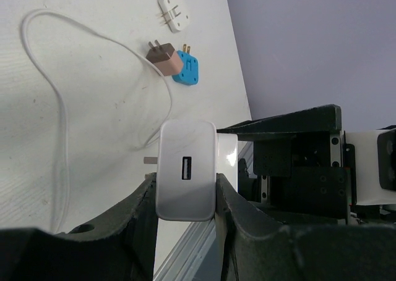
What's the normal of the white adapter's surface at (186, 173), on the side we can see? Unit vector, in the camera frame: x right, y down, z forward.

x=0.04, y=-0.15, z=-0.99

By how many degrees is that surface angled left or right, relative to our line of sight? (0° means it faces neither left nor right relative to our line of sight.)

0°

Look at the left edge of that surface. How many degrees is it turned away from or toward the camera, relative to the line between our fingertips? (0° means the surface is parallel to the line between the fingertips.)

2° toward the camera

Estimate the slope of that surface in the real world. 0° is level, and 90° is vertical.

54°

